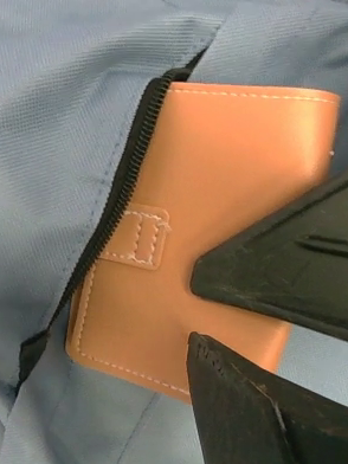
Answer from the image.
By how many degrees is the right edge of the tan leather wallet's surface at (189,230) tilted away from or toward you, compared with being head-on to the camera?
toward me by 16°

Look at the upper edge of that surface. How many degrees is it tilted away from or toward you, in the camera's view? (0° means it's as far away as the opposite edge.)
away from me by 1°

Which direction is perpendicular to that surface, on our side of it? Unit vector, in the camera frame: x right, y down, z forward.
x=-0.30, y=-0.01, z=-0.95

